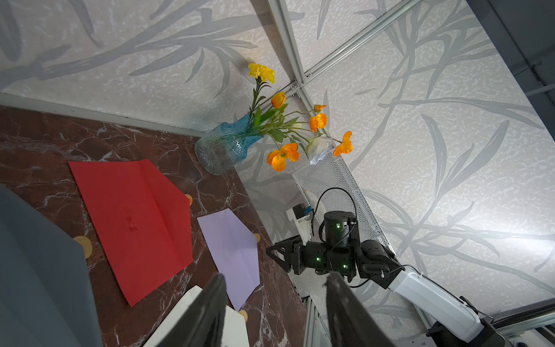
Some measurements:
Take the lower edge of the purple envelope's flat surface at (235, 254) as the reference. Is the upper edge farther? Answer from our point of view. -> Yep.
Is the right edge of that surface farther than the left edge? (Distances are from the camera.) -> Yep.
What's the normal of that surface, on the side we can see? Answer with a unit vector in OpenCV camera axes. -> x=0.84, y=-0.48, z=-0.25
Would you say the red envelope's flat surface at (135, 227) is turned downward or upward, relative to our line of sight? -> Upward.
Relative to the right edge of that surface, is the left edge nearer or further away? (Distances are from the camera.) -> Nearer.
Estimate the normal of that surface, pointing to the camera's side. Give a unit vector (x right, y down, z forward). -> x=0.84, y=-0.48, z=-0.25
